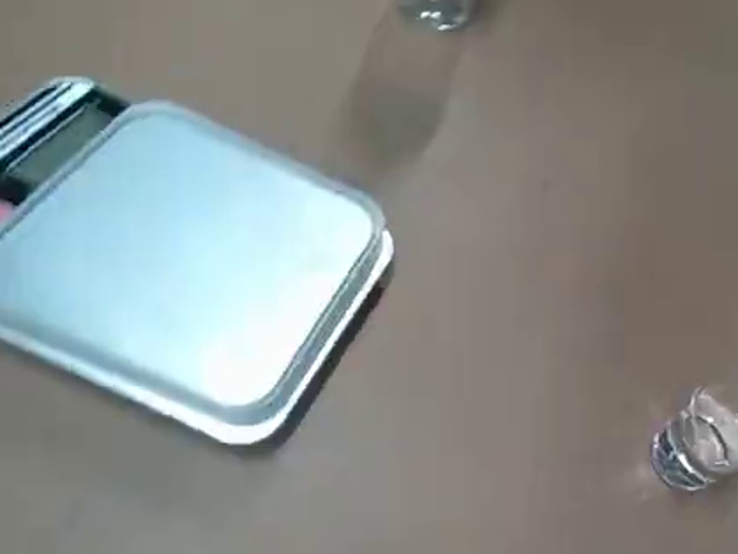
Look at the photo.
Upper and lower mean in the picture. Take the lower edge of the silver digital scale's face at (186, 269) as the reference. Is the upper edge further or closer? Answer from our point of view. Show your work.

Normal (right, down, forward): [0.06, -0.50, -0.86]
Result: further

